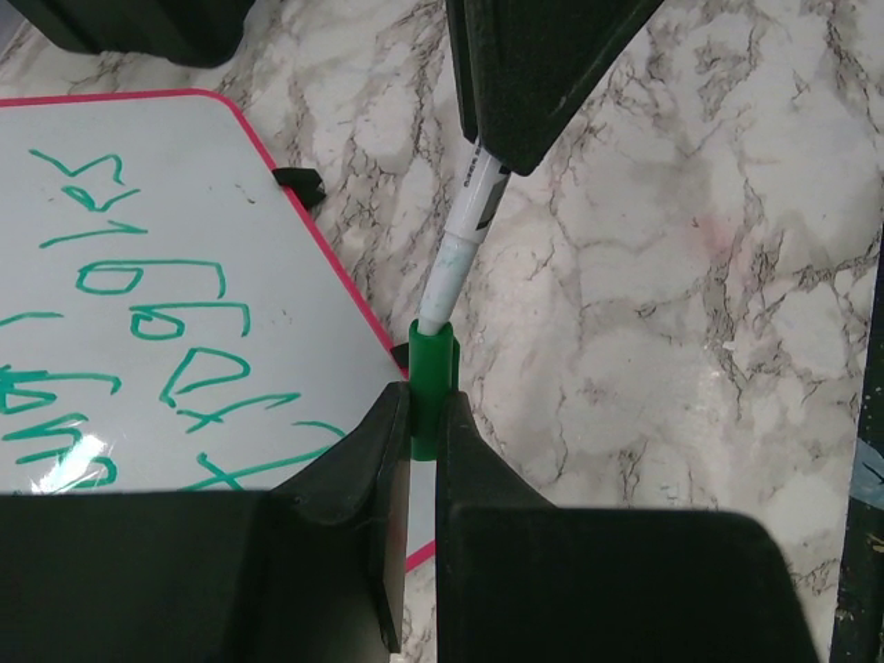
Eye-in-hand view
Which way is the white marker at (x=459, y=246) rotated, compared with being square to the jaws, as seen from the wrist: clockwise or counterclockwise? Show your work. Ends: upper (x=496, y=152); lower (x=425, y=335)
Axis, lower to upper (right, down, forward): [0.35, -0.88, -0.31]
Fingers: [0.00, -0.76, 0.65]
Result: Clockwise.
